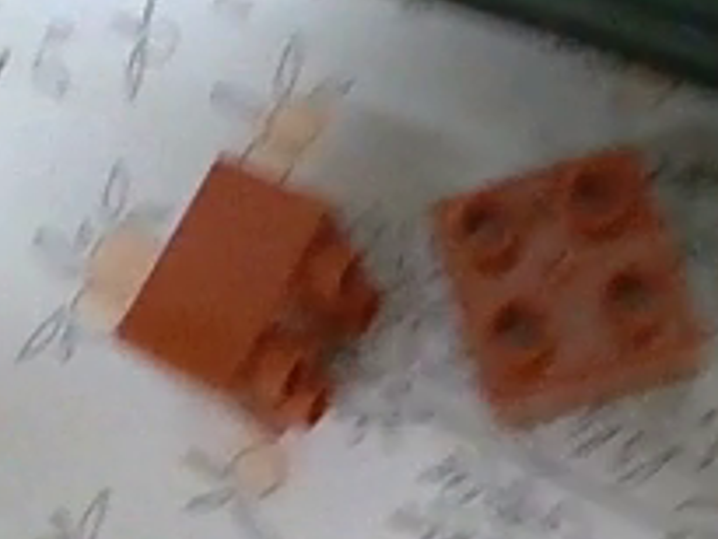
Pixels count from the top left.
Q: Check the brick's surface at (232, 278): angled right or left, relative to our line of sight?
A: left
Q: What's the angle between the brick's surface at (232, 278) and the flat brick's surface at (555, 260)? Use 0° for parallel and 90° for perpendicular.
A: 5 degrees
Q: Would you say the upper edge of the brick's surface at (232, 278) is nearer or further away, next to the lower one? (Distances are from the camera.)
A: further away
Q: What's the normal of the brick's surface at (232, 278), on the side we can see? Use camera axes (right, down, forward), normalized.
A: x=-0.19, y=-0.33, z=-0.92
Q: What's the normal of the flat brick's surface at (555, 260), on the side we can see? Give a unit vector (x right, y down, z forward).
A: x=-0.19, y=-0.25, z=-0.95
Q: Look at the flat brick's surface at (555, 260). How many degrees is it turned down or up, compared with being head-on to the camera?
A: 15 degrees up
